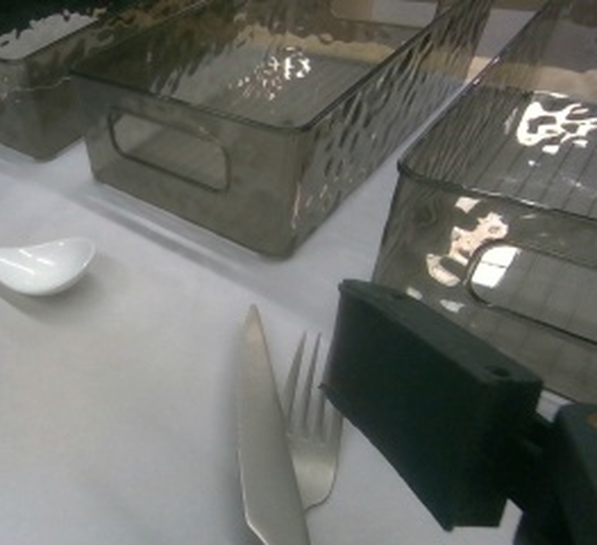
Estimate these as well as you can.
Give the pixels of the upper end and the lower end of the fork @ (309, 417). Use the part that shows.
(297, 335) and (321, 508)
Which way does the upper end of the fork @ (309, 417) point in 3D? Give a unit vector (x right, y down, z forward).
(-0.11, -0.69, 0.71)
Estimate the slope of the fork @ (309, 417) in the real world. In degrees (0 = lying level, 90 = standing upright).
0 degrees.
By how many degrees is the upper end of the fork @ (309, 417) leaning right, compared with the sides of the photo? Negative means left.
-8
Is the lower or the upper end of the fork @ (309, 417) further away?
Upper.
